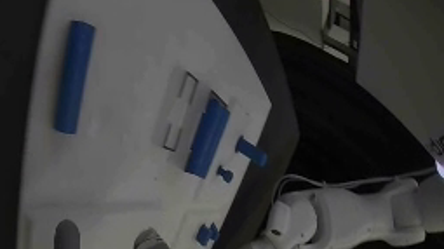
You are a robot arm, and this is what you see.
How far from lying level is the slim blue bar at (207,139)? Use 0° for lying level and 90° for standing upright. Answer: 2°
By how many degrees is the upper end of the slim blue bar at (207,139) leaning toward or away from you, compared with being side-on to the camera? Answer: 0°
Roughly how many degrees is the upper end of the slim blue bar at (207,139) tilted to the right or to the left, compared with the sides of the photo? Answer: 20° to the right
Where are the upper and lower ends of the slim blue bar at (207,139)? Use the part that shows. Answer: (220,101) and (194,175)
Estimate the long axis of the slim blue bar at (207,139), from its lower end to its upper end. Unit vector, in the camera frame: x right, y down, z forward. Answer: (0.42, -0.91, 0.06)
